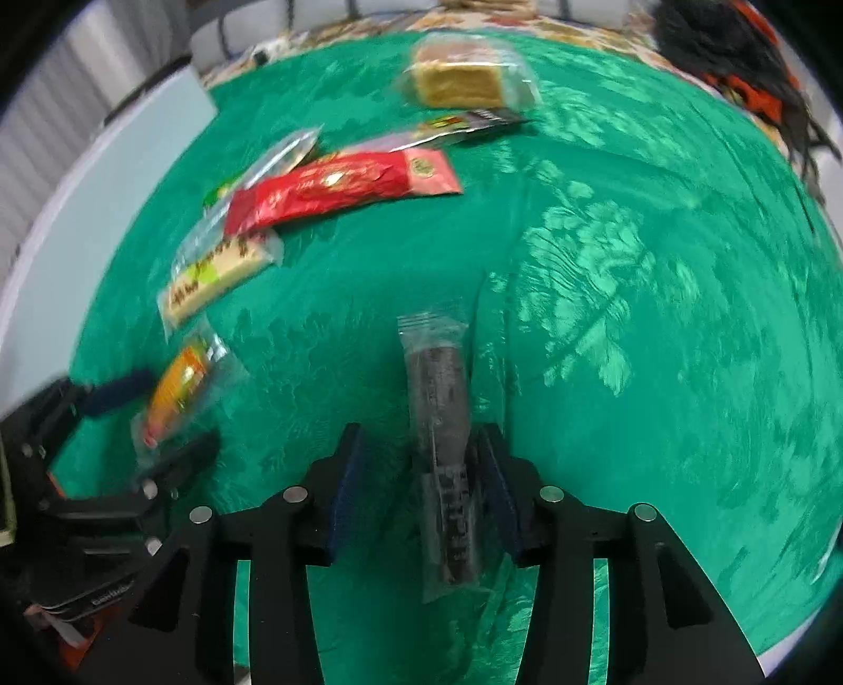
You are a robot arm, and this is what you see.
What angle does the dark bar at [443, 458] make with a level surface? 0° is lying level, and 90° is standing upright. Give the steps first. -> Ends: lower [455, 601]; upper [429, 313]
Axis, upper to lower (right, down, forward): [0.08, 0.94, -0.33]
Up: [-0.13, -0.36, -0.92]
Result: 3 degrees
